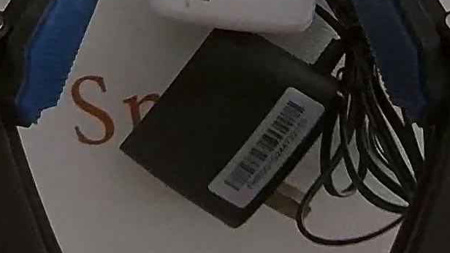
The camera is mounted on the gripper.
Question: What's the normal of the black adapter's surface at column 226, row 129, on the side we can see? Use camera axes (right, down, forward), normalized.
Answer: [-0.09, 0.21, -0.97]

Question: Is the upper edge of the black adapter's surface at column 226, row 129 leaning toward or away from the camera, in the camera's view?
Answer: Toward

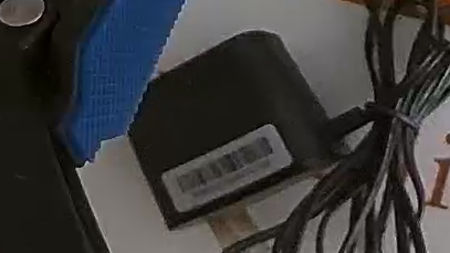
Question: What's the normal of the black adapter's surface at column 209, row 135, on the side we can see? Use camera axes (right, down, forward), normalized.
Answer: [-0.48, 0.00, -0.88]

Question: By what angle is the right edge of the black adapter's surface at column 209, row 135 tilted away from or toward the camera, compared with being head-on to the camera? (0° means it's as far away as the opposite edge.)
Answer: 30 deg toward

